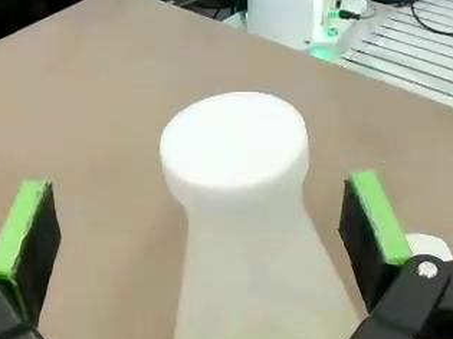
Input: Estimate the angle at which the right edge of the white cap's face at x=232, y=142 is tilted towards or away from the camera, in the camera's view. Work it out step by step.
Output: Normal (right, down, forward): (-0.12, -0.70, -0.70)
Result: 10° towards the camera
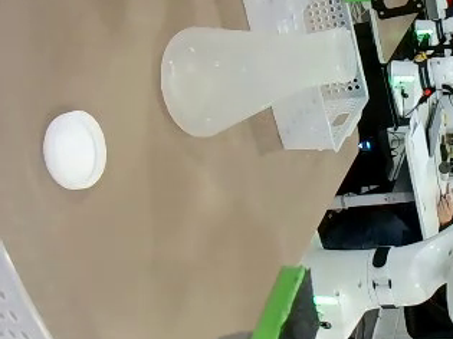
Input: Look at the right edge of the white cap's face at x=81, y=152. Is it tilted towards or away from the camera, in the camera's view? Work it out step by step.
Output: Normal (right, down, forward): (0.86, -0.09, -0.50)
Result: Away from the camera
